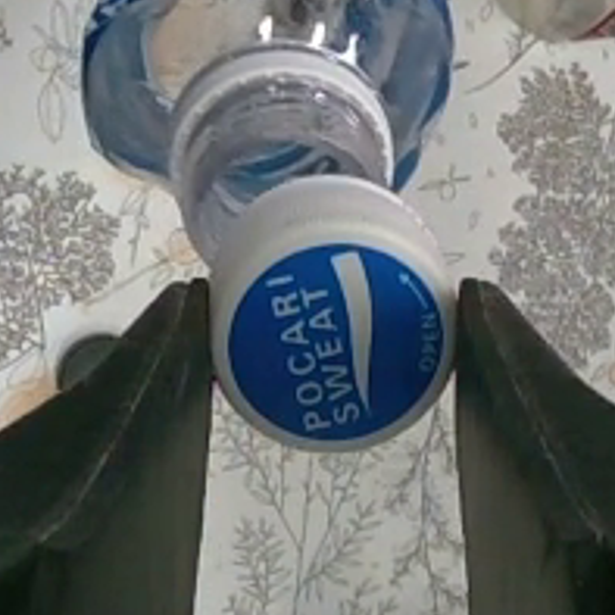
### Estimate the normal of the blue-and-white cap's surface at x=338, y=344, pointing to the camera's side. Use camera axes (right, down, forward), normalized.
(0.04, 0.45, -0.89)

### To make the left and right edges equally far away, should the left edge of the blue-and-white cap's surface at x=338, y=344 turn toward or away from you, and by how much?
turn it away from me by 4 degrees

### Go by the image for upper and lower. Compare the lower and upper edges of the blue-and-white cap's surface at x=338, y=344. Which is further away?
lower

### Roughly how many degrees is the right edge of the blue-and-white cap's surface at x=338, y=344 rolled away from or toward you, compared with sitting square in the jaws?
away by 5 degrees

